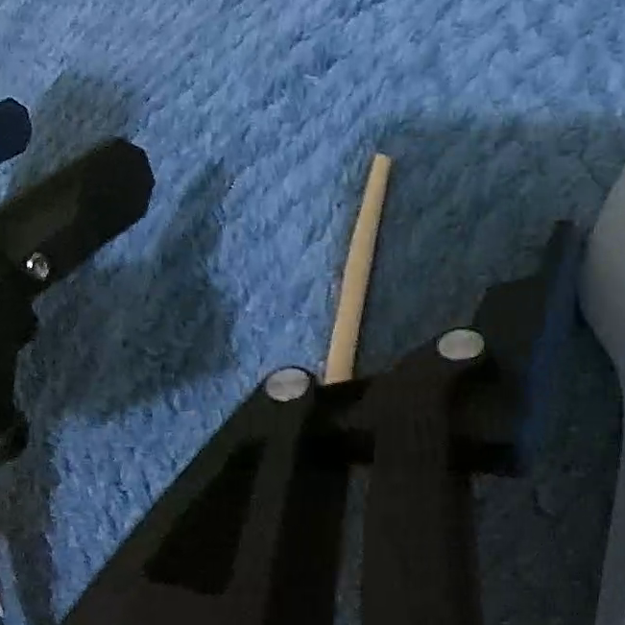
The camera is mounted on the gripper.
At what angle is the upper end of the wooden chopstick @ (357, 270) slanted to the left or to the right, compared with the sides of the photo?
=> 11 deg right
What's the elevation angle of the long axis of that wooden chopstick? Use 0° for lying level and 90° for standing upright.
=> 1 deg
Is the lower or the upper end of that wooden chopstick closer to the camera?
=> lower
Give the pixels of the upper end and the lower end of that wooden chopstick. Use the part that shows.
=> (384, 154) and (338, 387)
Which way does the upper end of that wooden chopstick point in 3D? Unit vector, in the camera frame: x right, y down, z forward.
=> x=0.23, y=-0.97, z=0.12
